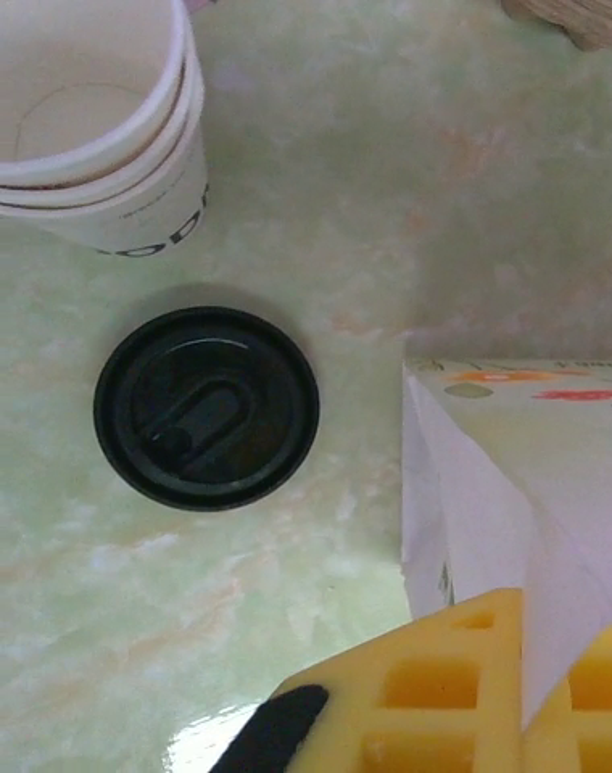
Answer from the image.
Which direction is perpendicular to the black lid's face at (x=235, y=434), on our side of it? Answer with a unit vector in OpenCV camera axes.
x=0.22, y=-0.01, z=-0.97
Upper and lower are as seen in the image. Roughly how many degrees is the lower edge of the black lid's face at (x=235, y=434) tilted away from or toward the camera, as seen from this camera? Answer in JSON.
{"direction": "away", "degrees": 4}
